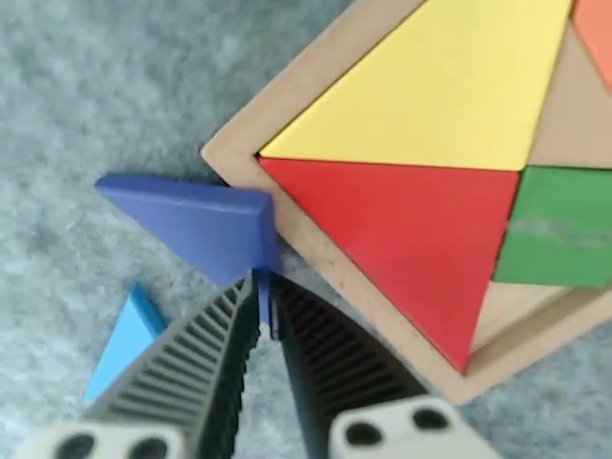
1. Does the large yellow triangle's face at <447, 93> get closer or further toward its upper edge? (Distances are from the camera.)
Closer
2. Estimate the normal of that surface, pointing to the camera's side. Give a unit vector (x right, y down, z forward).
(0.00, 0.50, -0.87)
